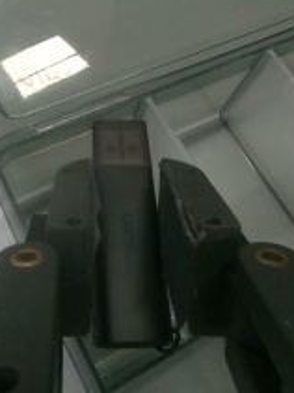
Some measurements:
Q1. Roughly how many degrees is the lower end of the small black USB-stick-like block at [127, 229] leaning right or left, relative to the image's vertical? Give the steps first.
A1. Ends: lower [134, 346]; upper [120, 120]
Result: 3 deg right.

